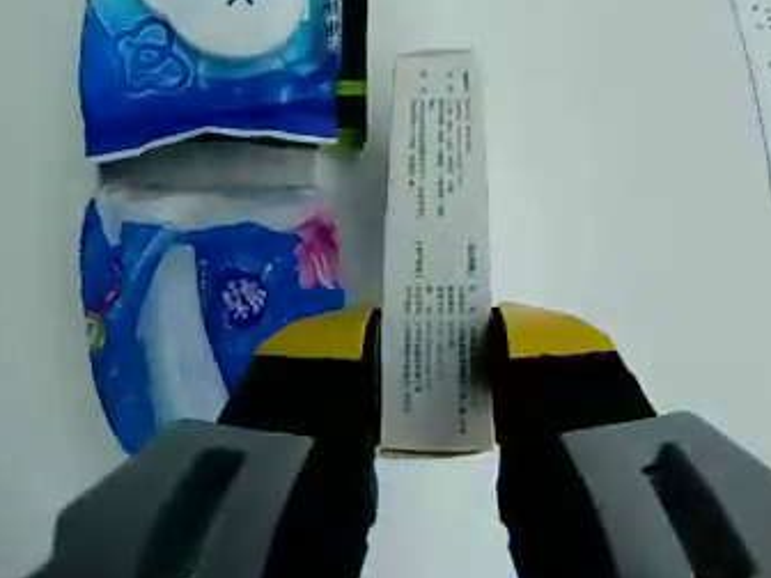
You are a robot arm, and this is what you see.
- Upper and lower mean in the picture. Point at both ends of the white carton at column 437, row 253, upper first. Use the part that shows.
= column 439, row 51 and column 434, row 452
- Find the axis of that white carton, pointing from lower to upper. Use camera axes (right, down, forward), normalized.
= (0.05, -0.98, 0.20)
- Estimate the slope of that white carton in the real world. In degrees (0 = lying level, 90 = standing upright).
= 17°.
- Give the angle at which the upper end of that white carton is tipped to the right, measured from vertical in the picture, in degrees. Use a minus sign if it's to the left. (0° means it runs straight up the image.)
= 1
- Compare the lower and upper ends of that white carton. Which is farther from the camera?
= Upper.
